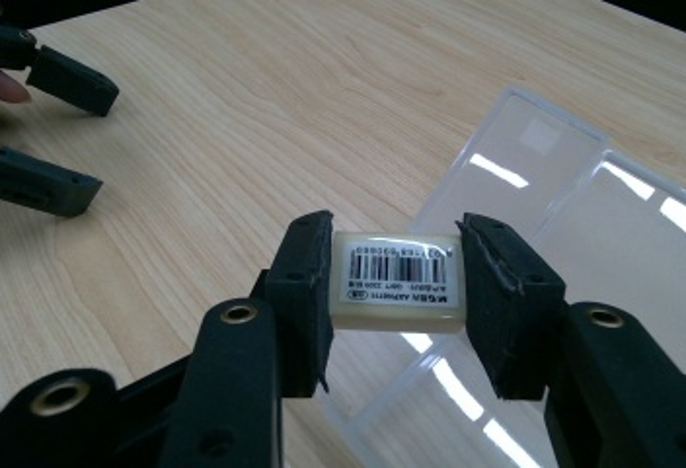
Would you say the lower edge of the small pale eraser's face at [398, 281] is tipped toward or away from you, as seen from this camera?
Toward.

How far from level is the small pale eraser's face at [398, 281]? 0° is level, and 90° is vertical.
11°.

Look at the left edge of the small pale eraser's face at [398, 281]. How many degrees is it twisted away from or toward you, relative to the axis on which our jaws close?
2° toward.

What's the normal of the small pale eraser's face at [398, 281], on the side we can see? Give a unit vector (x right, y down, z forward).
(0.01, -0.45, -0.89)

